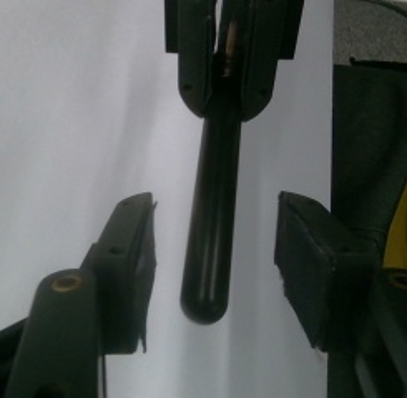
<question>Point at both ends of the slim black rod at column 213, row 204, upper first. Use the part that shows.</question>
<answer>column 225, row 85 and column 201, row 322</answer>
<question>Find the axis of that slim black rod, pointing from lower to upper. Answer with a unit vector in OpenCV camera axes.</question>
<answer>(0.10, -0.87, 0.48)</answer>
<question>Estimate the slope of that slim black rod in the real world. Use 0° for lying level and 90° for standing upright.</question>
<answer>9°</answer>
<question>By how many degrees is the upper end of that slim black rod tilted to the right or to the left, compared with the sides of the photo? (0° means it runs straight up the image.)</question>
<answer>right by 6°</answer>
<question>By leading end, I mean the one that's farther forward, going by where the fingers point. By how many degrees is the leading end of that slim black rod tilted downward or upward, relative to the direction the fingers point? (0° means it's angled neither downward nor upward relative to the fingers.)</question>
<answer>up by 44°</answer>
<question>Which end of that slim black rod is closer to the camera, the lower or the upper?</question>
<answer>lower</answer>
